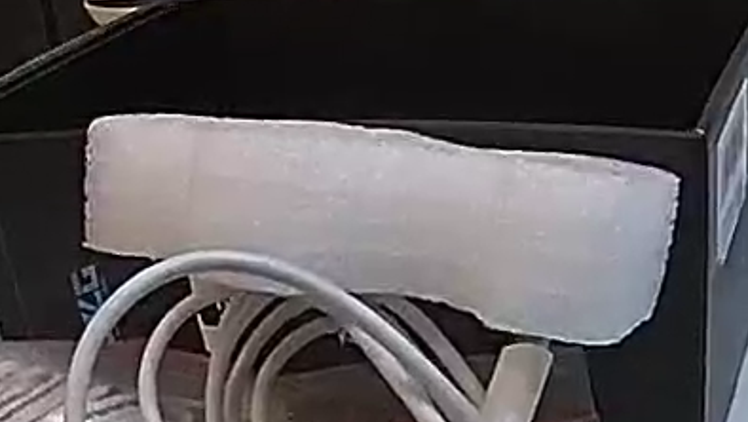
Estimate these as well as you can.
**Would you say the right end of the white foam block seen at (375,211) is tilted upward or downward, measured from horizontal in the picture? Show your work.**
Ends: right (664,275); left (84,162)
Result: Down

